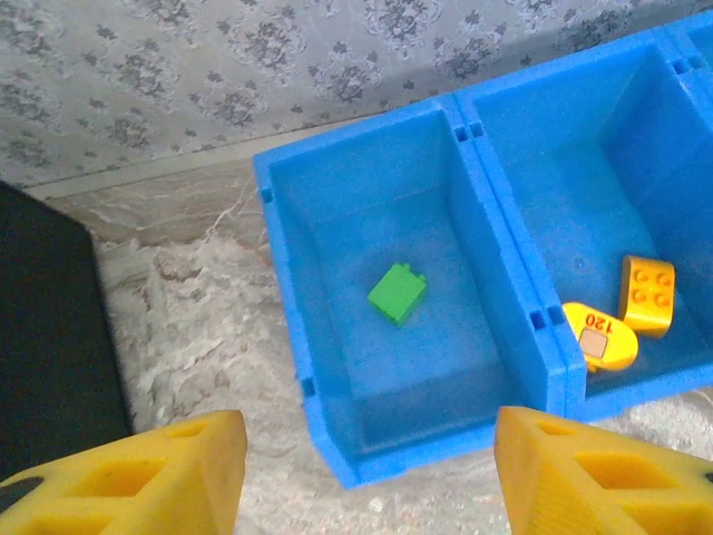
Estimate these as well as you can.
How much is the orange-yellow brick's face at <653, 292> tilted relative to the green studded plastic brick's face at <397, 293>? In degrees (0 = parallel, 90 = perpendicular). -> 6°
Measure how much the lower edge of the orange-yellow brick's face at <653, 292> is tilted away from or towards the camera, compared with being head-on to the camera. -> Towards by 21°
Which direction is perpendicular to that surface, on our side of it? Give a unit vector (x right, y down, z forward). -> (-0.18, -0.38, -0.91)
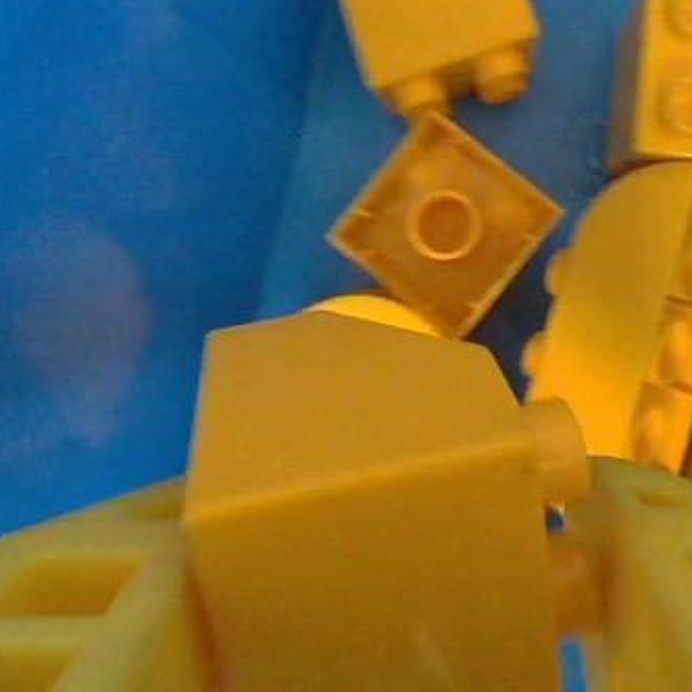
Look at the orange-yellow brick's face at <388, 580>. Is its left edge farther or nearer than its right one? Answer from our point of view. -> Nearer
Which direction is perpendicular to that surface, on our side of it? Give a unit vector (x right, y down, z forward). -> (0.09, 0.39, -0.92)
